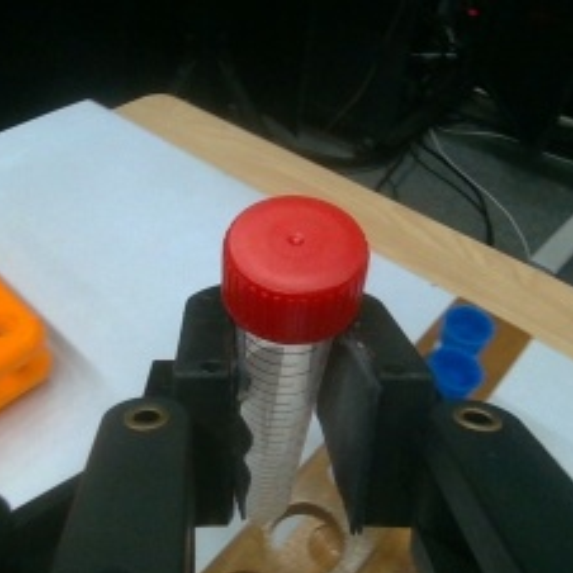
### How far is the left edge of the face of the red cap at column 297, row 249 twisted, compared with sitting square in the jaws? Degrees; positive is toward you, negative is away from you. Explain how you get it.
Normal (right, down, forward): [0.13, -0.60, -0.79]
Line between the fingertips: [0.99, 0.01, 0.12]
Result: 2

